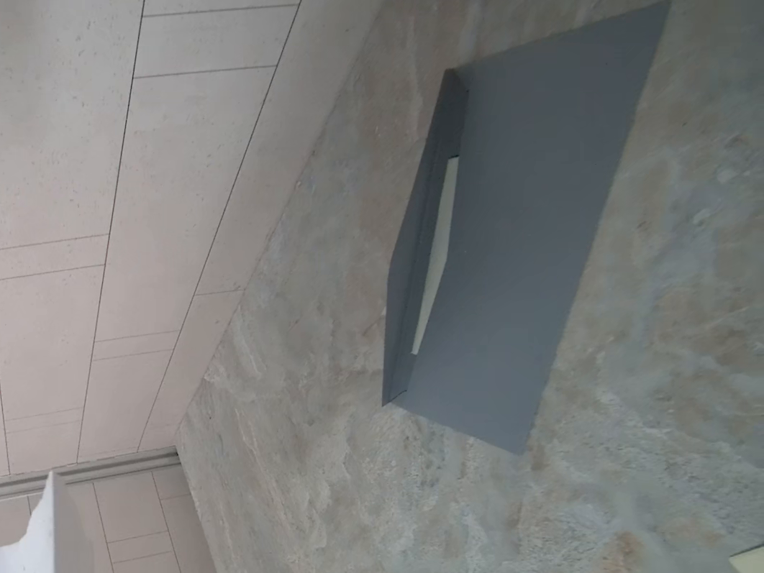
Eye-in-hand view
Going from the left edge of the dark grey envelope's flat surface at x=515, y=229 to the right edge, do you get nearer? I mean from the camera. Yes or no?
yes

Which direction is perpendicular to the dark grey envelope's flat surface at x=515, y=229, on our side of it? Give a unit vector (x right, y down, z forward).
[-0.74, 0.06, -0.67]

